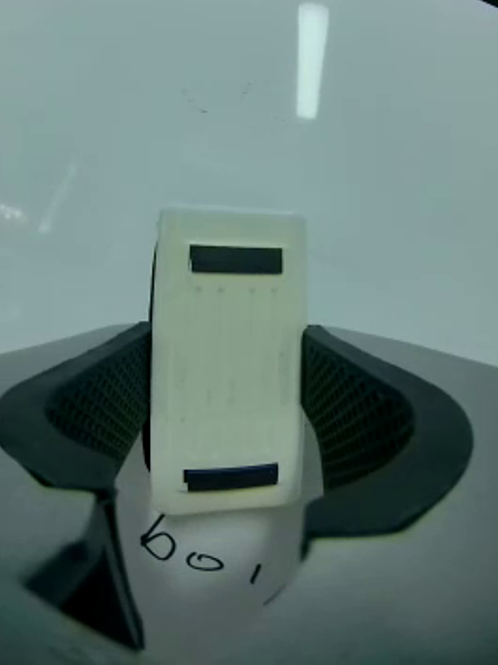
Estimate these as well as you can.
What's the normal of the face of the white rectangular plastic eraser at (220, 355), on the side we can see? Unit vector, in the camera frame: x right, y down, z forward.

[0.15, 0.24, -0.96]

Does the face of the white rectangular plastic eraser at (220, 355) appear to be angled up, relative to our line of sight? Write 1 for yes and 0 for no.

0

